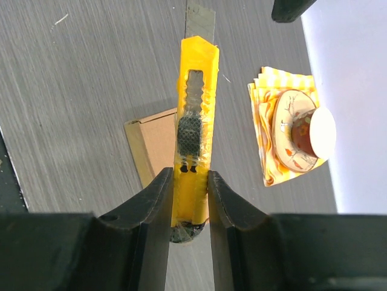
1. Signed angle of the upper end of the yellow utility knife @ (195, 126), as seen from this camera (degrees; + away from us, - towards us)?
-5
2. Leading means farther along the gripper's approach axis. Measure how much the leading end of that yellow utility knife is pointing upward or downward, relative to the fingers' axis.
48° up
